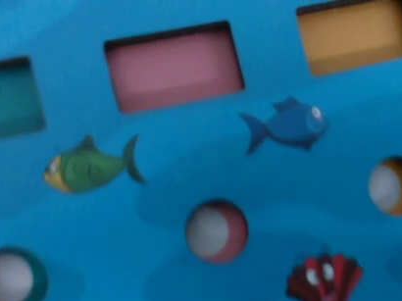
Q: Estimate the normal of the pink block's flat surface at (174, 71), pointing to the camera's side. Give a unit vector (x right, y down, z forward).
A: (0.05, -0.17, -0.98)
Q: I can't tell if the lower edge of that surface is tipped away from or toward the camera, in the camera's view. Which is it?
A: Toward
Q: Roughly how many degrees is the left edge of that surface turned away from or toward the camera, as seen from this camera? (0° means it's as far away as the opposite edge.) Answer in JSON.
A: {"direction": "toward", "degrees": 1}
